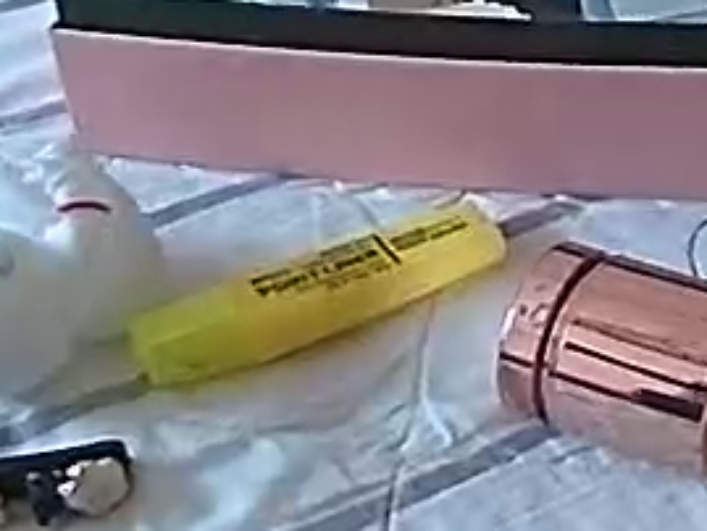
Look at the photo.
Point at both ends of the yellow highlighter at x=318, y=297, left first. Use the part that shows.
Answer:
x=133, y=364 and x=501, y=224
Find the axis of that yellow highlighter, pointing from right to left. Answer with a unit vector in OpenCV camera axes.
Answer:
[-0.88, 0.36, -0.32]
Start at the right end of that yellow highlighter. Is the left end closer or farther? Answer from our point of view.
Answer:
Closer.
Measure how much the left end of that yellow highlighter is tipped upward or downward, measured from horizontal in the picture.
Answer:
Down by 21°.
